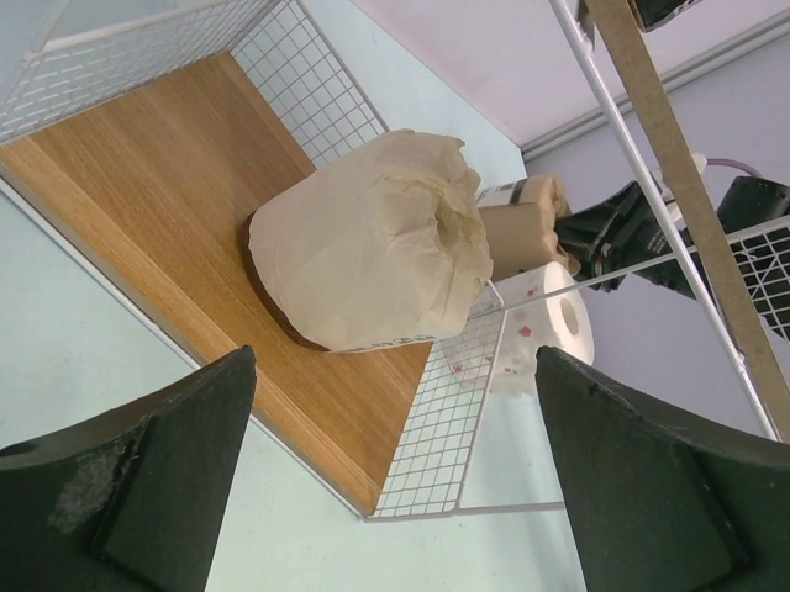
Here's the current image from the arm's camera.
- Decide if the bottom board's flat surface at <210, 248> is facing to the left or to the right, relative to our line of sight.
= To the right
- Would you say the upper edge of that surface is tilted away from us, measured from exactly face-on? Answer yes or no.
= Yes
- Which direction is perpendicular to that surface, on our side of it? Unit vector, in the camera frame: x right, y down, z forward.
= [0.77, -0.29, -0.57]
